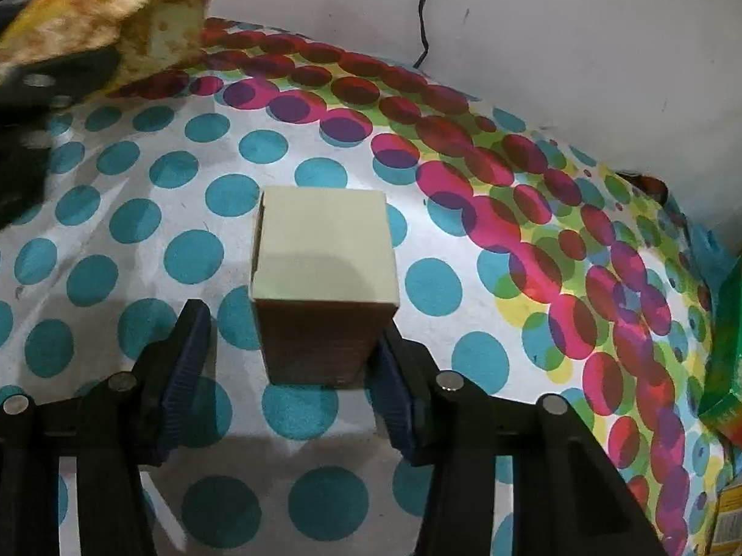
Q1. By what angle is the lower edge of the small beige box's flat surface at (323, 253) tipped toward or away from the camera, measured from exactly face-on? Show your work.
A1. Normal (right, down, forward): [0.21, -0.45, -0.87]
Result: 31 degrees toward the camera.

